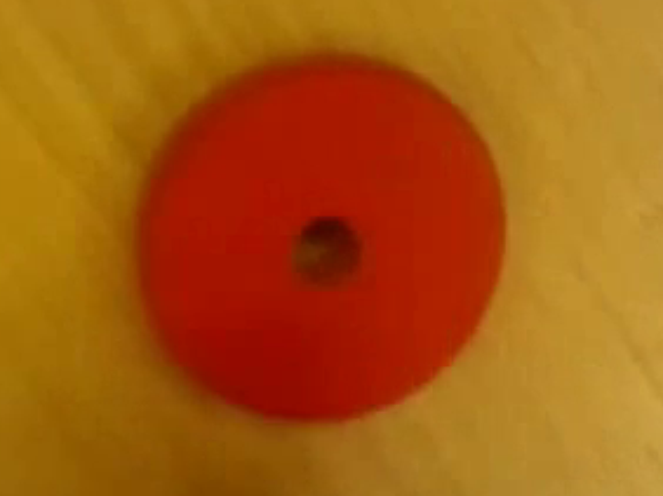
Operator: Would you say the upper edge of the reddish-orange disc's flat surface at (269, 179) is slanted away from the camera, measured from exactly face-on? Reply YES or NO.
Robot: NO
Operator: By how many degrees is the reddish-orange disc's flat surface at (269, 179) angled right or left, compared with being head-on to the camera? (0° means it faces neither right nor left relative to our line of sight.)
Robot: right by 10°
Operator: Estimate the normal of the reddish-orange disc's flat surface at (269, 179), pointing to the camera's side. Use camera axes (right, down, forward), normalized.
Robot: x=0.20, y=0.27, z=-0.94
